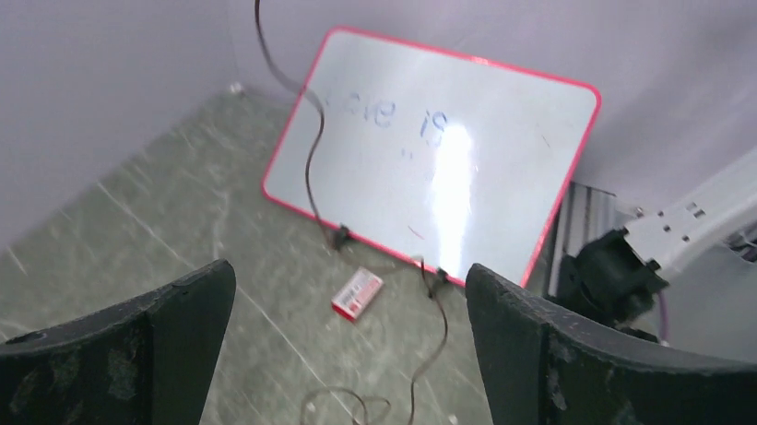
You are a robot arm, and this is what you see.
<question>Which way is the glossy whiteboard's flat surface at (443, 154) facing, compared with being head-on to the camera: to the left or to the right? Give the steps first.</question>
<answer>Normal (right, down, forward): [-0.30, -0.16, -0.94]
Result: Left.</answer>
